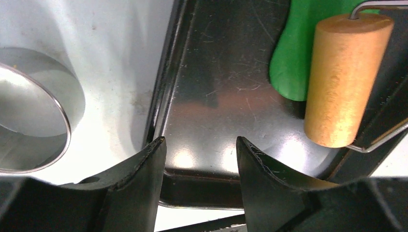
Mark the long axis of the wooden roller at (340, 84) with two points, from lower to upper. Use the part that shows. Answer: (321, 145) and (362, 13)
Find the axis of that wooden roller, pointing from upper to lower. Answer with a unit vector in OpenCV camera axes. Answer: (0.12, 0.79, 0.60)
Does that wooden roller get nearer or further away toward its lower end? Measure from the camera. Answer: Further away
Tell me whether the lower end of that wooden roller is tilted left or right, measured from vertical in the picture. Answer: Left
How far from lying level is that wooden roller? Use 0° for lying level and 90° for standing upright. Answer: 6°
